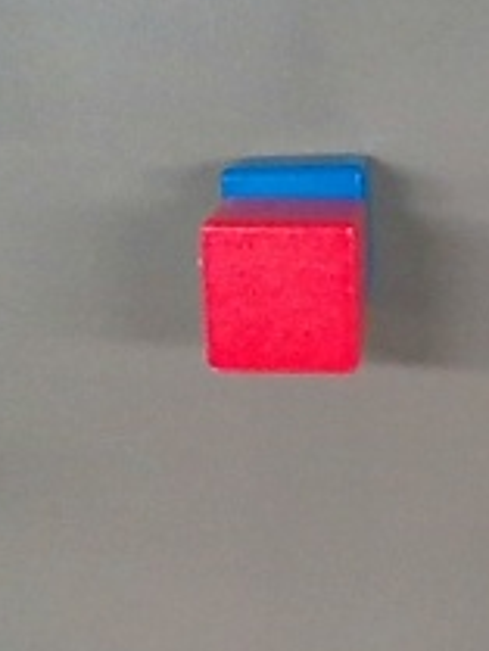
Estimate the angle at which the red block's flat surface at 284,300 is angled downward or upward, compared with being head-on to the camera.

16 degrees down

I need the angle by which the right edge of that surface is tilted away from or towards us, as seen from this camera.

10 degrees towards

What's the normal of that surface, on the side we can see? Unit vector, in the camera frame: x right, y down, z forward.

[-0.19, 0.29, -0.94]

